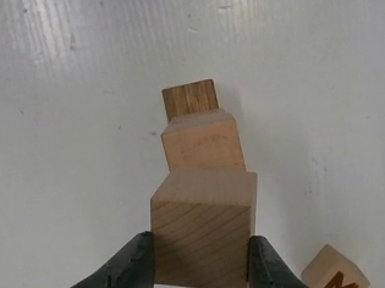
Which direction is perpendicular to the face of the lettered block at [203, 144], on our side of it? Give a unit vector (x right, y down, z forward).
(0.02, 0.10, -0.99)
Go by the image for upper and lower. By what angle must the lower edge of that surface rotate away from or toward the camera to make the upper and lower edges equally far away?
turn it 6° toward the camera
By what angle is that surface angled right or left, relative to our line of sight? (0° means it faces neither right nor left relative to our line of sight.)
2° right
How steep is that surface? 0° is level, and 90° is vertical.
4°
